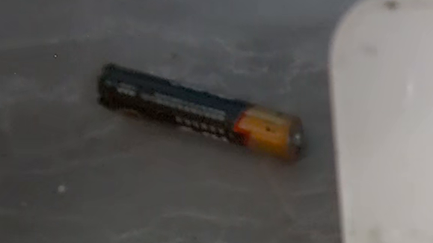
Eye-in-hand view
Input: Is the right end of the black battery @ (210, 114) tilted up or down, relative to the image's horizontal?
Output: Down
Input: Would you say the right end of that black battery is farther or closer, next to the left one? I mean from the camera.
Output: Closer
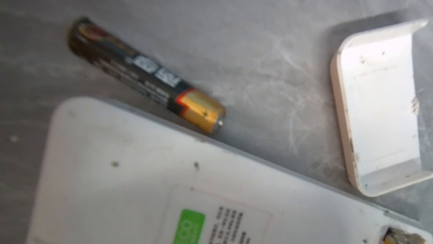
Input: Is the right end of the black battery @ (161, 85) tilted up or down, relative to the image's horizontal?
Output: Down
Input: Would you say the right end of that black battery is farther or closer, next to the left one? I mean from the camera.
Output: Closer
